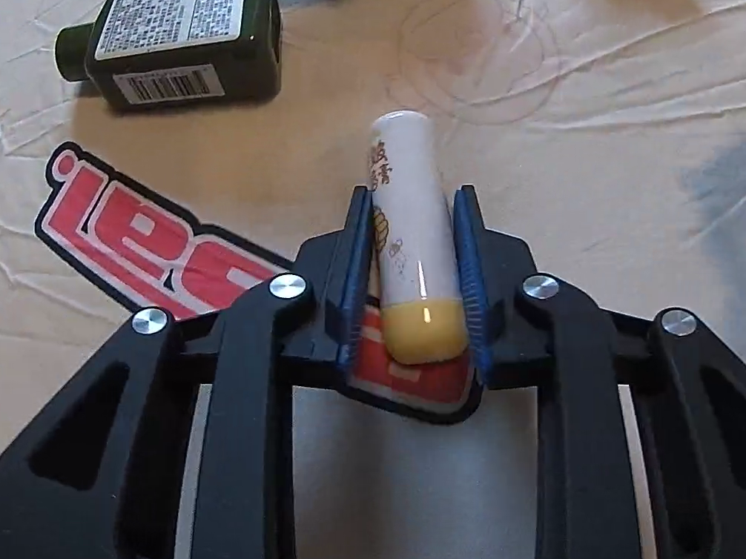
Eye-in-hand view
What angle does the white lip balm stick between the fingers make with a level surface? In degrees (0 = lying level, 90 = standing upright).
1°.
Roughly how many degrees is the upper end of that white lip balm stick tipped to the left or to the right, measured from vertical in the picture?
8° to the left.
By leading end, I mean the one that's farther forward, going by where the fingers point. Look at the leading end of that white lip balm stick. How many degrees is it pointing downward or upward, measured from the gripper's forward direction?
39° upward.
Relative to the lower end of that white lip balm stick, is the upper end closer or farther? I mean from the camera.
Farther.
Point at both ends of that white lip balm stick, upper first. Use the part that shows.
(396, 111) and (430, 363)
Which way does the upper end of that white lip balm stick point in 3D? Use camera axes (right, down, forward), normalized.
[-0.09, -0.97, 0.21]
